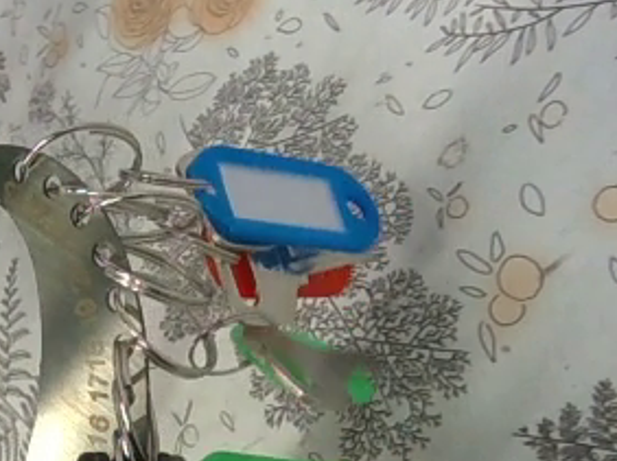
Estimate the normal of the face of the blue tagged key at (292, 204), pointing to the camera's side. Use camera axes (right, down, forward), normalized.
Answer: x=0.61, y=-0.58, z=-0.54
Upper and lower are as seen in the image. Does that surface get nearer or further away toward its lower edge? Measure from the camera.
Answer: Nearer
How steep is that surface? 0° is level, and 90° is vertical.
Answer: 78°
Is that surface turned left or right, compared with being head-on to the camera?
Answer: Right
